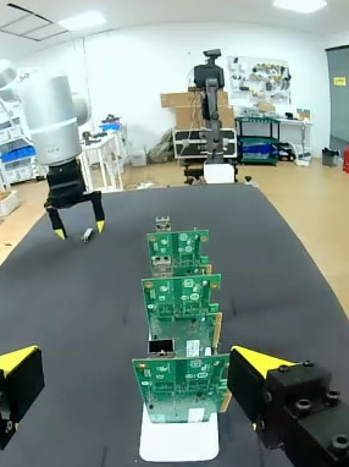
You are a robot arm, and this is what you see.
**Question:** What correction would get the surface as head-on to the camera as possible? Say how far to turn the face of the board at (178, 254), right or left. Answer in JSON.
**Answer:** {"turn": "left", "degrees": 3}

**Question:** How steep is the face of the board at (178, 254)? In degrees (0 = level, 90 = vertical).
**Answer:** 90°

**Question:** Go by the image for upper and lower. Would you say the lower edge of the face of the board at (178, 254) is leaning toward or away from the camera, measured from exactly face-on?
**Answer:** away

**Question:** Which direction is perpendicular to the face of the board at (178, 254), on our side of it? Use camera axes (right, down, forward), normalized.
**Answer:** (0.04, 0.49, -0.87)

